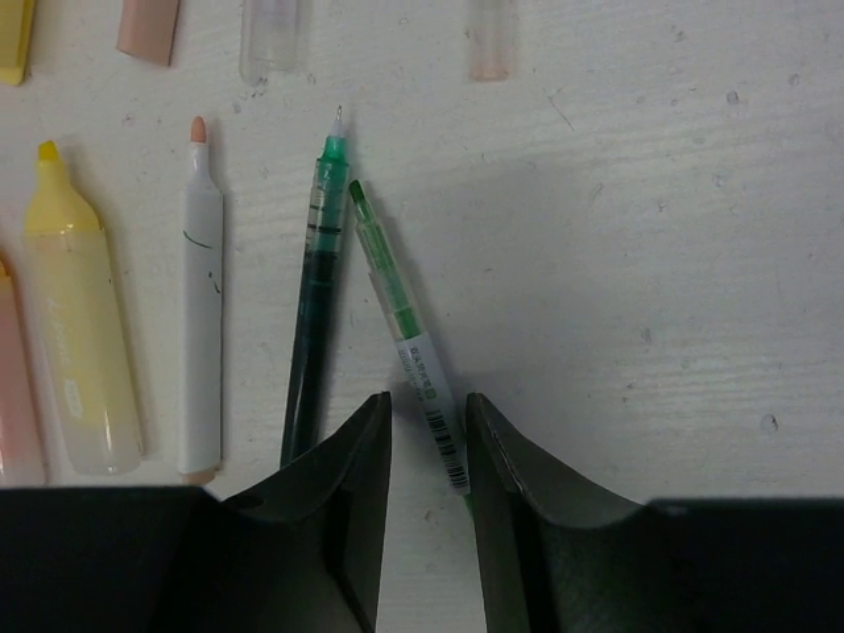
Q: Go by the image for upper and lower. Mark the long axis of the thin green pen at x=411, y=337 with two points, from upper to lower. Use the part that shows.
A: x=351, y=182 and x=471, y=492
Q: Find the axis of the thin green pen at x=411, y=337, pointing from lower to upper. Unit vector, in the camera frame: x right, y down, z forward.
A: [-0.35, -0.93, -0.10]
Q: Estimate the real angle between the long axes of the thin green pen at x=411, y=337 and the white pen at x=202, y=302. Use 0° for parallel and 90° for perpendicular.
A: 27°
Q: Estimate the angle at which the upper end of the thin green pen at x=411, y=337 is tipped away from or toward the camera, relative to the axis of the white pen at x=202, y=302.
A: 6° away
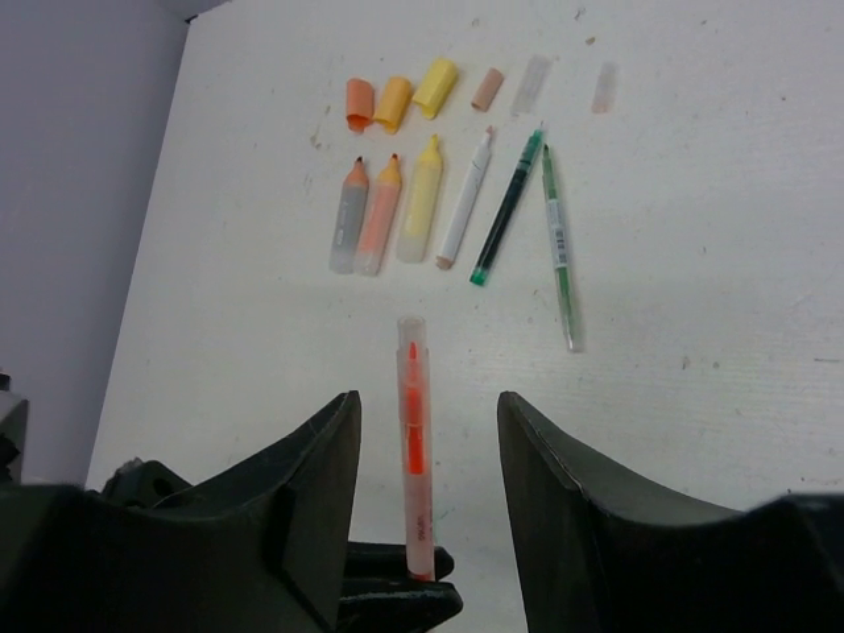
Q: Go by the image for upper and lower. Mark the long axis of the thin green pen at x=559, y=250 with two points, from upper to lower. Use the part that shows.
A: x=544, y=144 and x=573, y=352
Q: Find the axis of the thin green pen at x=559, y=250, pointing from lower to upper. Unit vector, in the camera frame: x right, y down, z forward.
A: [-0.07, -0.97, 0.25]
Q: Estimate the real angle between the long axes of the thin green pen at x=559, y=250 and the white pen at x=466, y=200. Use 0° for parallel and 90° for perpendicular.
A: 26°
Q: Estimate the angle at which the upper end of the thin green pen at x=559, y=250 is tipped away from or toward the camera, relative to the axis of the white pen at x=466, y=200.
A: 7° away
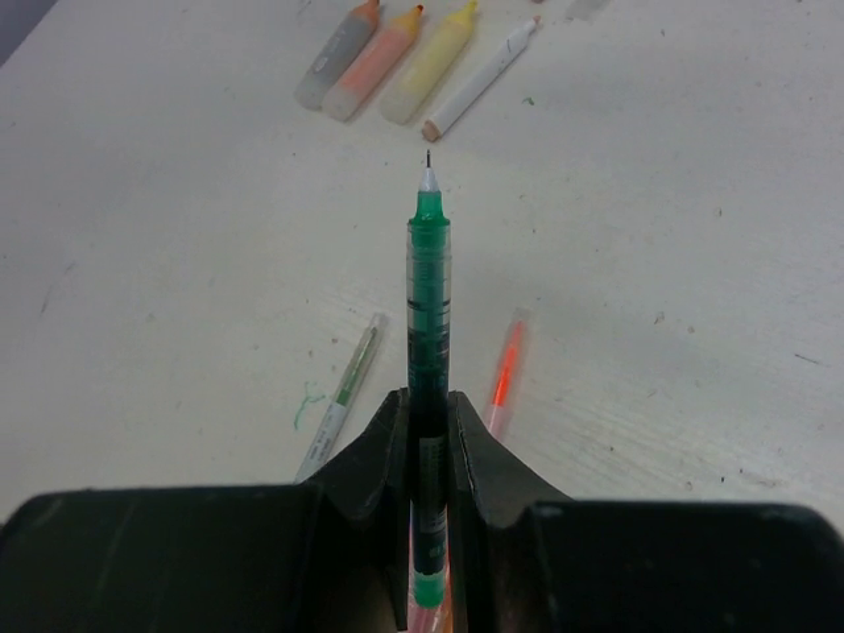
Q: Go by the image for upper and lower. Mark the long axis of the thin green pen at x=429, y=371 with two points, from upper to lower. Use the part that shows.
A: x=429, y=152 and x=429, y=607
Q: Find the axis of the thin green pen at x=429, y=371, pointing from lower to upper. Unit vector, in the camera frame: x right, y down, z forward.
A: [0.00, -0.95, -0.32]
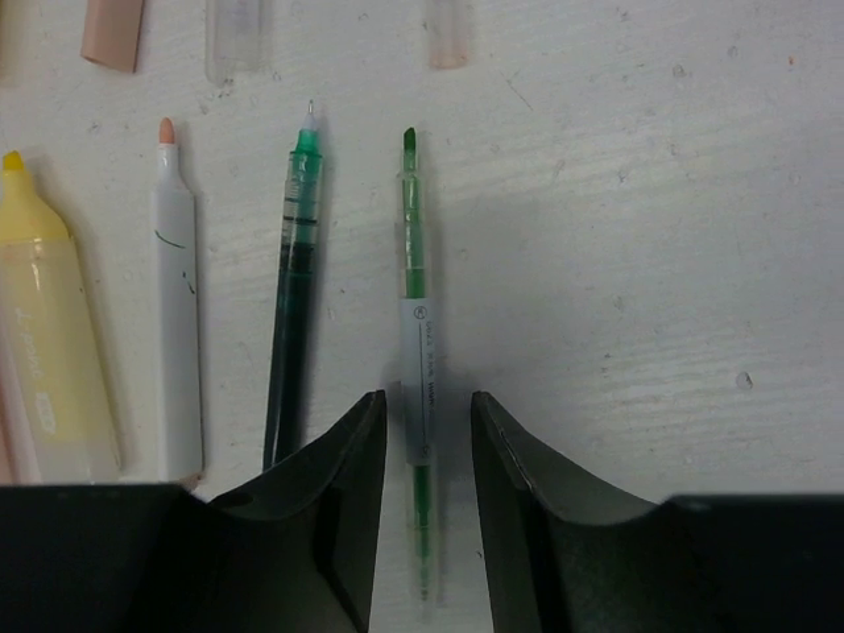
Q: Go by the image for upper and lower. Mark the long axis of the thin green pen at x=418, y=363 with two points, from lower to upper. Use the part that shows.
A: x=426, y=612 and x=410, y=128
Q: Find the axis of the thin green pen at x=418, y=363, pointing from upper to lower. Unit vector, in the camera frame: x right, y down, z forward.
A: [0.03, 0.99, 0.13]
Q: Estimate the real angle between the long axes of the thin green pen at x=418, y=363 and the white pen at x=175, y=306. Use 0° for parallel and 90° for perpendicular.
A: 4°
